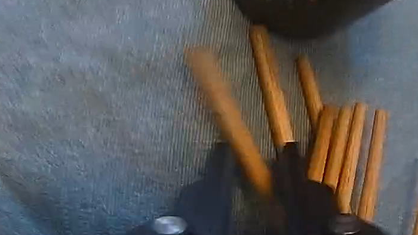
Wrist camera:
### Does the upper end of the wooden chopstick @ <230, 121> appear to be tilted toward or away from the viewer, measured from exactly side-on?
away from the viewer

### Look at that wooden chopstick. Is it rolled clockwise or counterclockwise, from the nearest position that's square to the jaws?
counterclockwise

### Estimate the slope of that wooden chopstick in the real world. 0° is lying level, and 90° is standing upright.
9°

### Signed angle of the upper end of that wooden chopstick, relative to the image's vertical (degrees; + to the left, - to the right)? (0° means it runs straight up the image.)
27

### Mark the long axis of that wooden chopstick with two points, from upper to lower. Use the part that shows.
<193, 45> and <269, 195>

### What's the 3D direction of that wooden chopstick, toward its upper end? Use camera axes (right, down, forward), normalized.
(-0.43, -0.89, 0.17)

